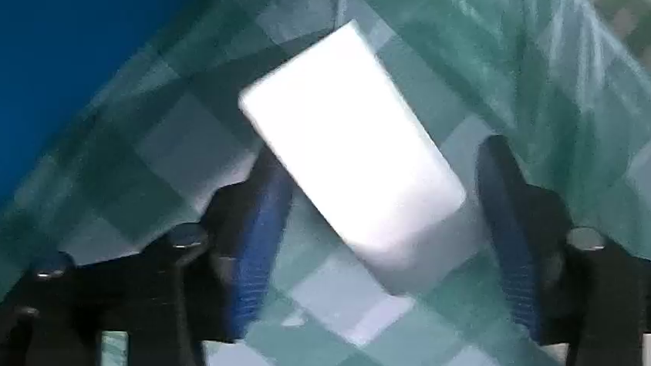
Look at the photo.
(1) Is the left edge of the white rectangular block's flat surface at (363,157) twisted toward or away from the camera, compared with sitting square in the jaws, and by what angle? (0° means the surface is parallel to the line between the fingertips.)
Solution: 5° toward the camera
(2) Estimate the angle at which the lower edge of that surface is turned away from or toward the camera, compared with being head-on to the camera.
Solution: 14° away from the camera
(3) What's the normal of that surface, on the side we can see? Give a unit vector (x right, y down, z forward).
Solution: [-0.03, 0.30, -0.96]
